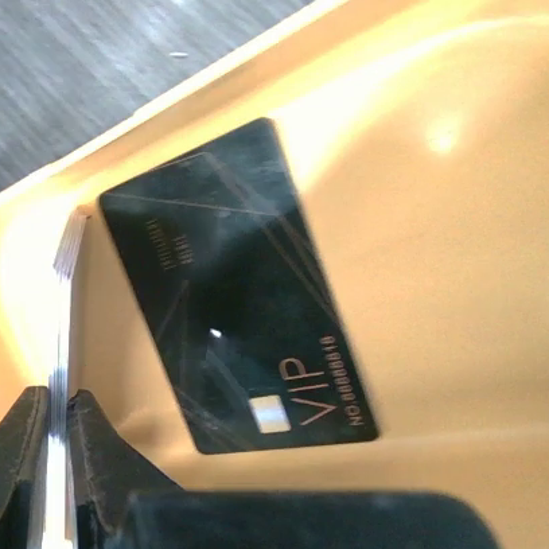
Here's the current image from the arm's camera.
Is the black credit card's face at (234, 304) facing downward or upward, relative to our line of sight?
downward

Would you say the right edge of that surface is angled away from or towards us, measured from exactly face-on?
towards us

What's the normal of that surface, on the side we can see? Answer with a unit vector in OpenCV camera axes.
[-0.28, 0.25, -0.93]

